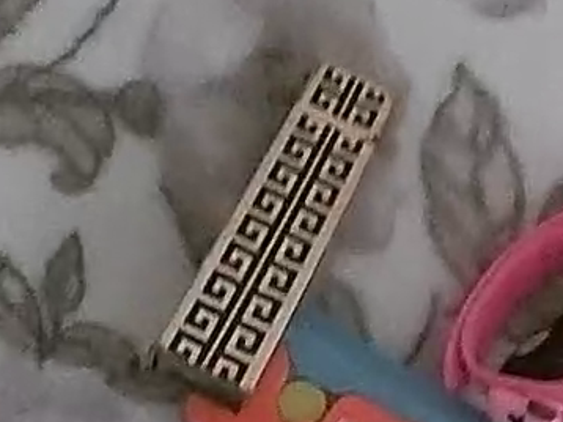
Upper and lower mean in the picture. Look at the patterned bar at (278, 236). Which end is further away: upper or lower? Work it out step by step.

Ends: upper (359, 75); lower (194, 394)
Axis, lower to upper (right, down, forward): [0.40, -0.78, 0.48]
Result: Upper

